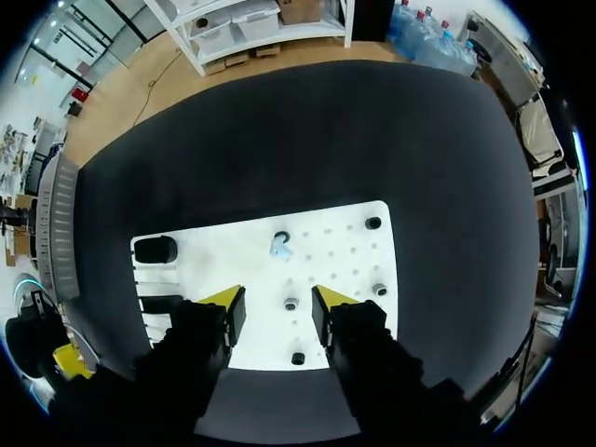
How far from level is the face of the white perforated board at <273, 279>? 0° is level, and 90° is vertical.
0°
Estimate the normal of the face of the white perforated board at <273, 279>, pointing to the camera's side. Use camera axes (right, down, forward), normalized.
[-0.07, -0.08, -0.99]
